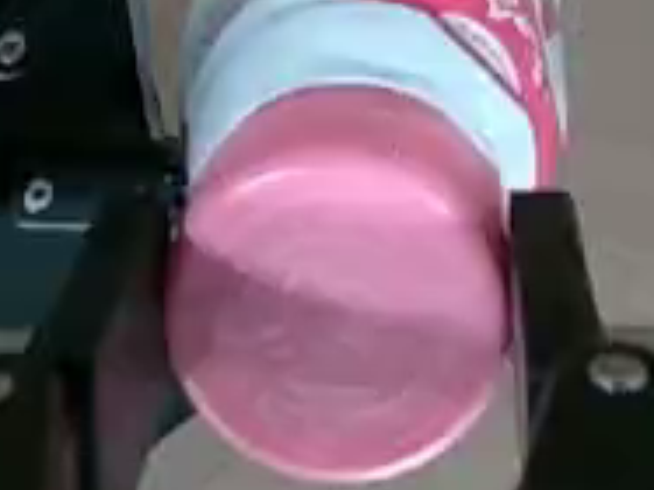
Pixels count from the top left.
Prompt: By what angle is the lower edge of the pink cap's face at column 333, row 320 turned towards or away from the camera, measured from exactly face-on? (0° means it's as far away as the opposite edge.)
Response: Away from the camera by 21 deg

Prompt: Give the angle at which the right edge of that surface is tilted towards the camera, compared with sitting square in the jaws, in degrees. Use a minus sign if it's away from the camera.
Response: -2

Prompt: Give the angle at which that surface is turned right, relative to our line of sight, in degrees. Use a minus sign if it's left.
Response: -2

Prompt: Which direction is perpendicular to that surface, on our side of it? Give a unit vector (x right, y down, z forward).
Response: (-0.04, 0.31, -0.95)

